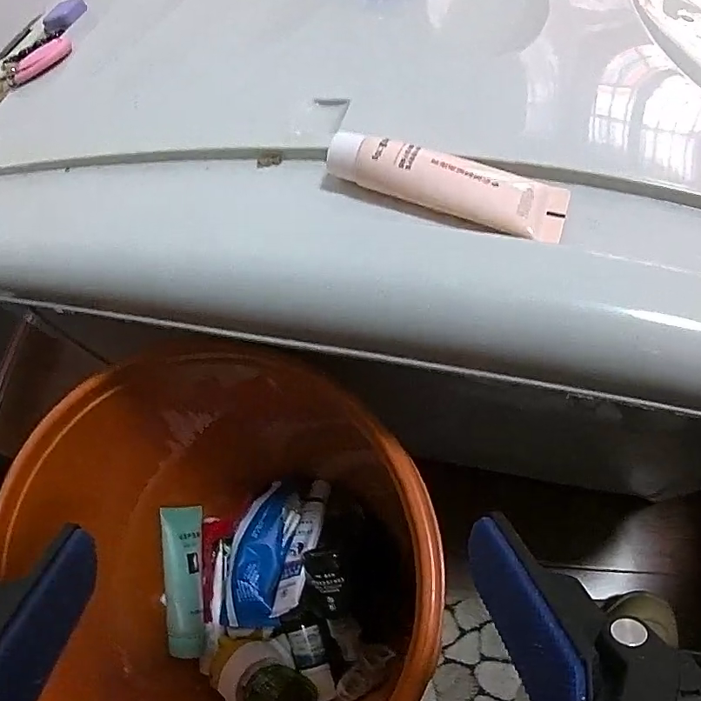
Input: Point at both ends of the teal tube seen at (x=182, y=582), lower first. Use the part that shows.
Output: (x=186, y=659) and (x=180, y=505)
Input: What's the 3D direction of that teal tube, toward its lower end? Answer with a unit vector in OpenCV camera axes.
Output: x=0.06, y=0.96, z=-0.28
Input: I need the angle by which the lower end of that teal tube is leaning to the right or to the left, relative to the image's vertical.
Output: 2 deg to the right
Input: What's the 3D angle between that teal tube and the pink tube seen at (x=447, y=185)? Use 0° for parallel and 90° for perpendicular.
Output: 59 deg
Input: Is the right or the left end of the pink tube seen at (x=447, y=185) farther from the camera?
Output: The left end
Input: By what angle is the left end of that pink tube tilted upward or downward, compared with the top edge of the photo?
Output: 18 deg upward
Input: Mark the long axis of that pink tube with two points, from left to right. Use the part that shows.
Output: (x=327, y=152) and (x=564, y=227)
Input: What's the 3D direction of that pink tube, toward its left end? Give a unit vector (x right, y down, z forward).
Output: x=-0.85, y=-0.39, z=0.35
